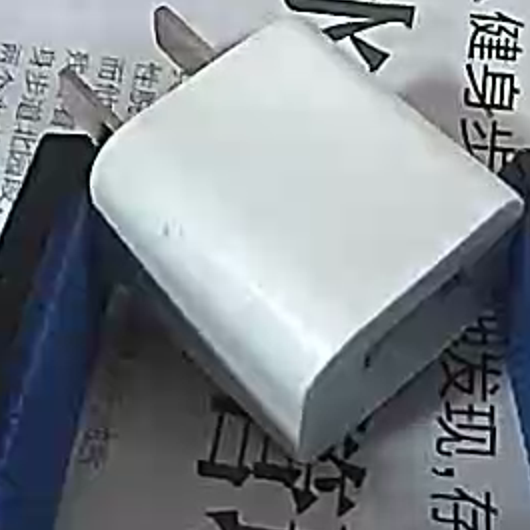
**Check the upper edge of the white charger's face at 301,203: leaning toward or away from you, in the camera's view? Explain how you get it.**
Normal (right, down, forward): (-0.05, -0.39, -0.92)
Result: away

